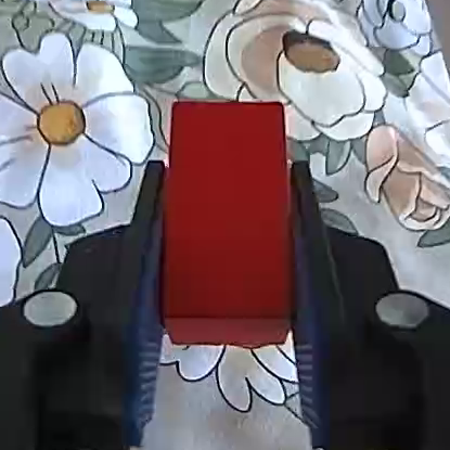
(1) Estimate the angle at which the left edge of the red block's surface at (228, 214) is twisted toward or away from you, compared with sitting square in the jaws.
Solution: away from me by 1 degree
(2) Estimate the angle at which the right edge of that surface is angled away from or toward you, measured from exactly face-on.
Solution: 0 degrees
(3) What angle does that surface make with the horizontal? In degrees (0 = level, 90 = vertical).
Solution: 17 degrees
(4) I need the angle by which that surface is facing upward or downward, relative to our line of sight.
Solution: upward by 20 degrees
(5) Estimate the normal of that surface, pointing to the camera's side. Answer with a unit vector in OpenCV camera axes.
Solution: [-0.01, -0.32, -0.95]
